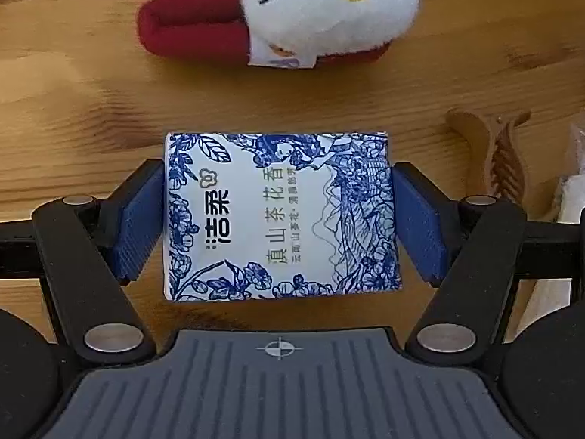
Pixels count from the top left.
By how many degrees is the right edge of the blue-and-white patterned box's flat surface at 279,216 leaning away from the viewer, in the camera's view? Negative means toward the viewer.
7
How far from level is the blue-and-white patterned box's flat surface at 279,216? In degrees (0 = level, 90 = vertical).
8°.
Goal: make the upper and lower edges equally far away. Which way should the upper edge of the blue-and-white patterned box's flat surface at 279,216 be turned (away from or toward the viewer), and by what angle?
Turn it 4° toward the viewer.
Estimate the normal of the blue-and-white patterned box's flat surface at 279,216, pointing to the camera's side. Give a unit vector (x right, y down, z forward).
x=0.14, y=-0.07, z=-0.99
